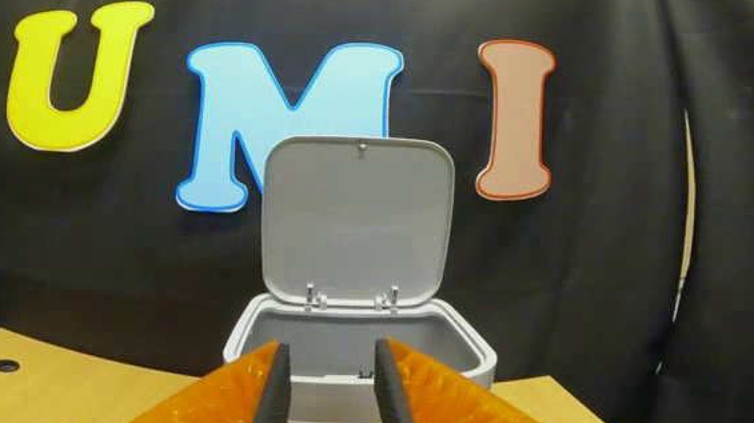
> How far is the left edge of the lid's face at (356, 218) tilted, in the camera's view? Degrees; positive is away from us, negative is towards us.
-4
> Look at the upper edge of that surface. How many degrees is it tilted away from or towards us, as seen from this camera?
16° towards us
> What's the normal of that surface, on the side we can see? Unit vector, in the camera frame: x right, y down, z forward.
[0.12, 0.26, -0.96]
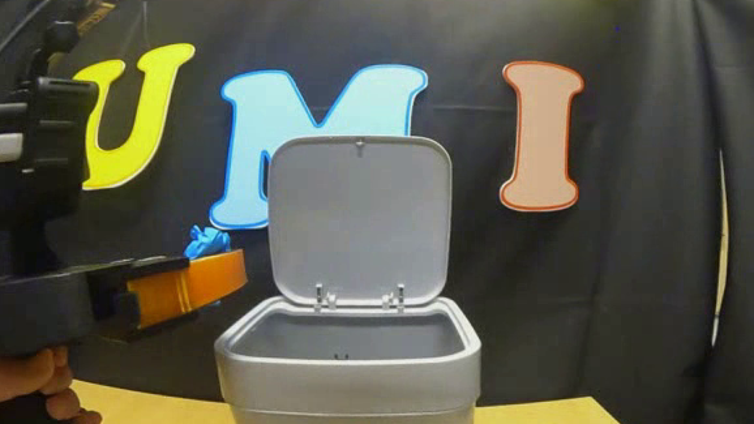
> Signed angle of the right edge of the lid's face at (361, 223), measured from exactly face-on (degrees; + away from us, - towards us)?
-3
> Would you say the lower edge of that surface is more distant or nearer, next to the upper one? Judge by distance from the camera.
more distant
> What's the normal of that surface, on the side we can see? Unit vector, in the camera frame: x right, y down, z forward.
[-0.02, 0.13, -0.99]
